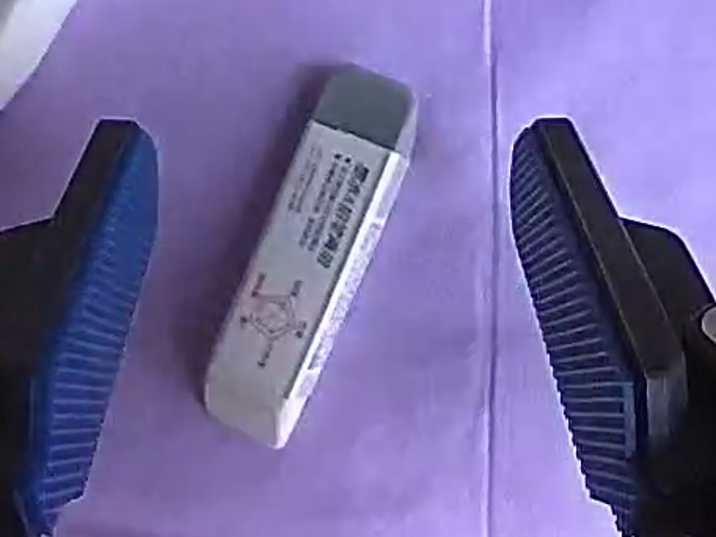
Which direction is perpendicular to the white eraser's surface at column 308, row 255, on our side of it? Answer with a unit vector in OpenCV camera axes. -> (-0.29, 0.03, -0.96)
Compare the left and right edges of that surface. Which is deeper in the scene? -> the left edge
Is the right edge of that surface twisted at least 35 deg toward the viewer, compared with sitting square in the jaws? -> no
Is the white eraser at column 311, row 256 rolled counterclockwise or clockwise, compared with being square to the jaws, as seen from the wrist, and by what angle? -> 24 deg clockwise
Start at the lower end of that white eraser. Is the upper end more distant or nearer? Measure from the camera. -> nearer
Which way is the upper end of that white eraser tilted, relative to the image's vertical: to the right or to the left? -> to the right
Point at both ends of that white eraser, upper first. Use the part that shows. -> column 385, row 76 and column 233, row 434
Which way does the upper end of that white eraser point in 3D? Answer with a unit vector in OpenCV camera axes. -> (0.38, -0.91, -0.15)
